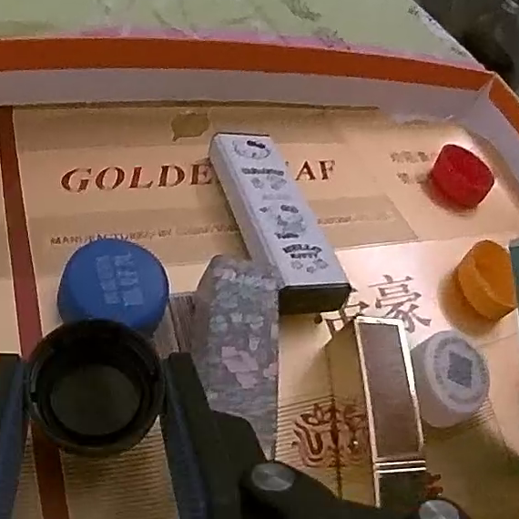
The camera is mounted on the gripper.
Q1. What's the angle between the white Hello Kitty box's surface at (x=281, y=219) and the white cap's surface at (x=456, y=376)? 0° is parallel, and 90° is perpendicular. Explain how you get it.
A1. Normal (right, down, forward): x=0.30, y=-0.69, z=-0.66
Other normal: x=0.33, y=-0.51, z=-0.79
Result: 13 degrees

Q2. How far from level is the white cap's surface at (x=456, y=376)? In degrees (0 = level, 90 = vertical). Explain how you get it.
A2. Normal (right, down, forward): x=0.33, y=-0.51, z=-0.79
Up: x=0.31, y=-0.60, z=-0.73
Result: 6 degrees

